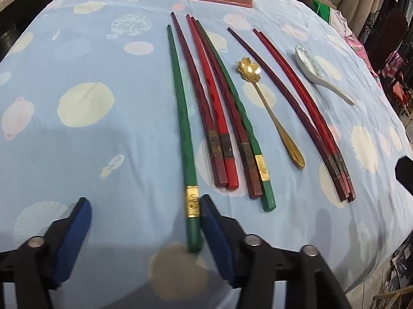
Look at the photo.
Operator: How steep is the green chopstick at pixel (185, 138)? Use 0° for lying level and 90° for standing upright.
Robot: 1°.
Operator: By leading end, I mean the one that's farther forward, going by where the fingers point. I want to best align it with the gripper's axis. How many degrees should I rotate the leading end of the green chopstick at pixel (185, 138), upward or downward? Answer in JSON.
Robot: {"turn": "down", "degrees": 43}
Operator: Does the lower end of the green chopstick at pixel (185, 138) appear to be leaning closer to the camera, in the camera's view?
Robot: Yes.
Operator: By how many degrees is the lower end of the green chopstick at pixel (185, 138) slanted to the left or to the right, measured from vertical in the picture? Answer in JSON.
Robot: {"direction": "right", "degrees": 7}
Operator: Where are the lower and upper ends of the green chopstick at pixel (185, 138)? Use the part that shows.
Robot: (194, 252) and (168, 25)
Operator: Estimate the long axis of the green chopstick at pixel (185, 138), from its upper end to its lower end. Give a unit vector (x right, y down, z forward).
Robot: x=0.14, y=0.88, z=-0.46
